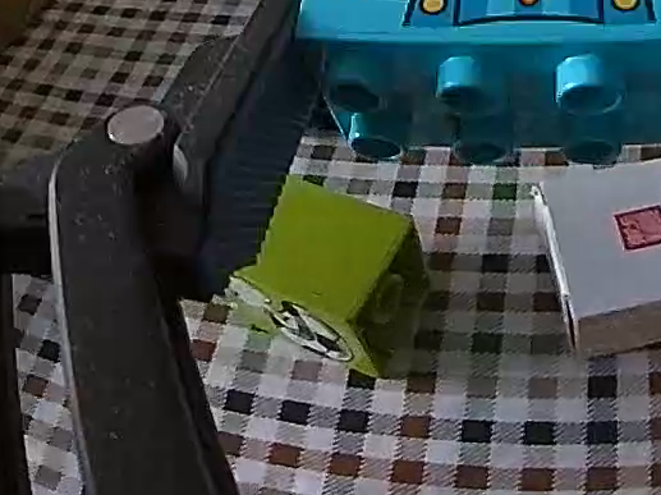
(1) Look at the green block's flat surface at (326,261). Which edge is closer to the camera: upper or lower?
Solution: The lower edge
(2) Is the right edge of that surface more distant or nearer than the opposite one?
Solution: Nearer
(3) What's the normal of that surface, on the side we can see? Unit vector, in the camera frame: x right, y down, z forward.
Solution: [-0.23, -0.55, -0.80]
